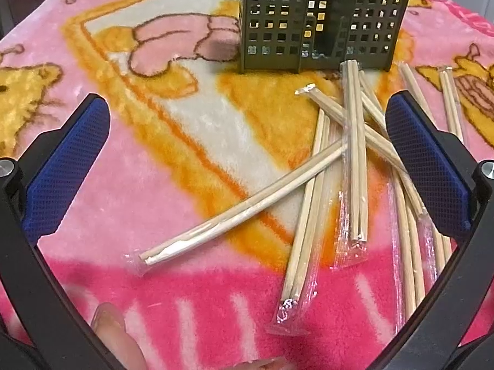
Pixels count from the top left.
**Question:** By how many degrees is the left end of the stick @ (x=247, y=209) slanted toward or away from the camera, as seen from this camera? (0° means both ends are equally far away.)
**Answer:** 31 degrees toward

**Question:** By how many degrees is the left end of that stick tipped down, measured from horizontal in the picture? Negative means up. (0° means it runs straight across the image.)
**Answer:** 31

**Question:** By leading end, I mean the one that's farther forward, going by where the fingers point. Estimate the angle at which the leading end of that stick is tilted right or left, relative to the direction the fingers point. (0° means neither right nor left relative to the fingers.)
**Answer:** 50 degrees right

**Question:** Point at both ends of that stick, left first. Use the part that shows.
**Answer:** (x=143, y=262) and (x=345, y=142)

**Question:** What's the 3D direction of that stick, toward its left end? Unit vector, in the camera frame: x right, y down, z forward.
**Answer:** x=-0.75, y=0.44, z=-0.49

